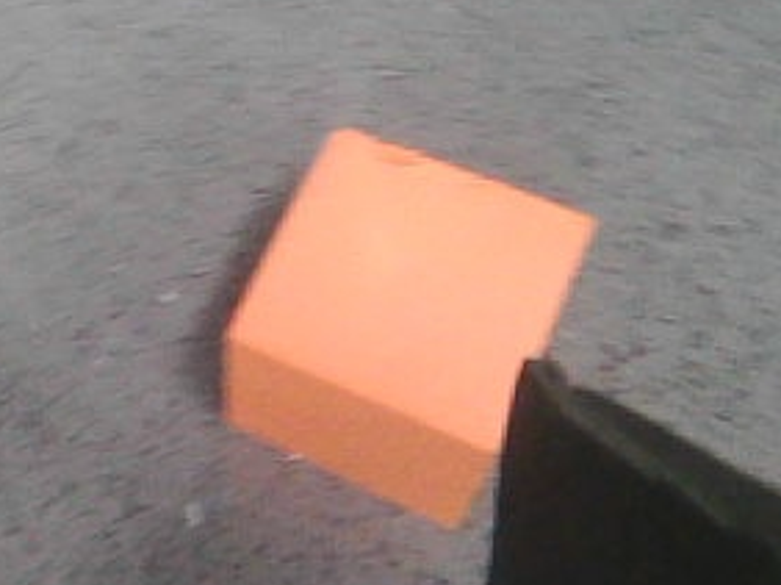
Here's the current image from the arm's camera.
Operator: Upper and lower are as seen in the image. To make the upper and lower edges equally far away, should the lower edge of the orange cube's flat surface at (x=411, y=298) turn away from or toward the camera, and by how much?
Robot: turn it away from the camera by 25°
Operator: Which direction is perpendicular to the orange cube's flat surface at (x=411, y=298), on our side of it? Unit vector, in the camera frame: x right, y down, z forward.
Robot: x=0.11, y=-0.42, z=-0.90
